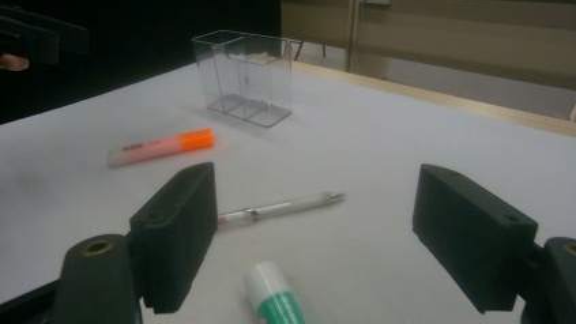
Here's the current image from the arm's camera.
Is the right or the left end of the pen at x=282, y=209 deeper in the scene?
The right end.
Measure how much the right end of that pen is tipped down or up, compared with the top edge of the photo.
Up by 12°.
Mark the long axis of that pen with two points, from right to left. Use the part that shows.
x=345, y=195 and x=217, y=223
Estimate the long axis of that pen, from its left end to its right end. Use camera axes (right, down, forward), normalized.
(0.96, -0.18, 0.20)
